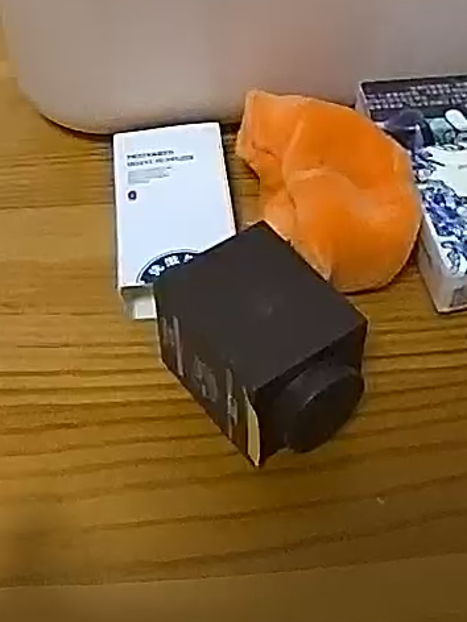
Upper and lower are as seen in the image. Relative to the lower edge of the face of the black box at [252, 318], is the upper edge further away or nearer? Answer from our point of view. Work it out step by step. Normal (right, down, forward): [-0.04, -0.62, -0.78]
Result: Further away
